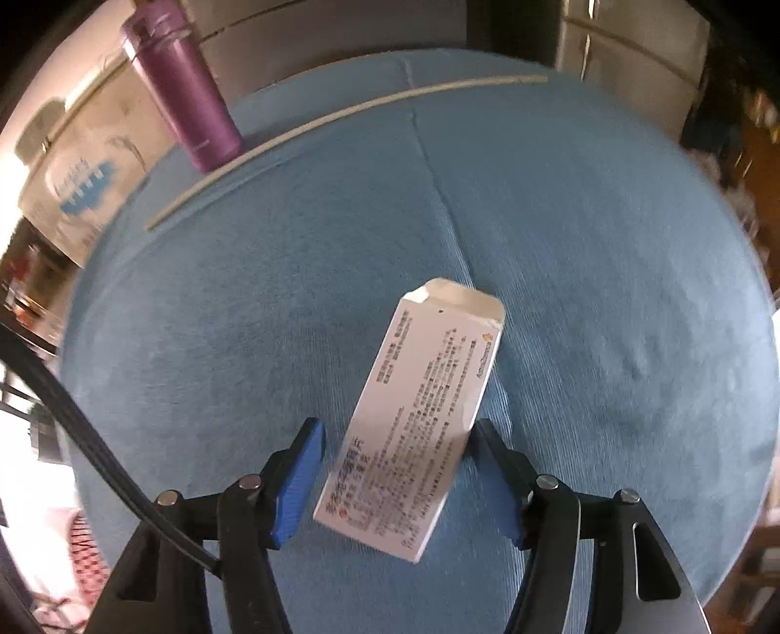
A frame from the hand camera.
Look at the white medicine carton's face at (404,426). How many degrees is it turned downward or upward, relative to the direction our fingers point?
33 degrees up
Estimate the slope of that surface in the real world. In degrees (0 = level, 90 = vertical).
3 degrees
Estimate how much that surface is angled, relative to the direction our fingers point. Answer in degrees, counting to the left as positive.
7
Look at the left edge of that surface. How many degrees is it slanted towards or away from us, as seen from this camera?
4 degrees away
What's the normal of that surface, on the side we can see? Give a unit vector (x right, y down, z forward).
x=-0.12, y=-0.40, z=-0.91
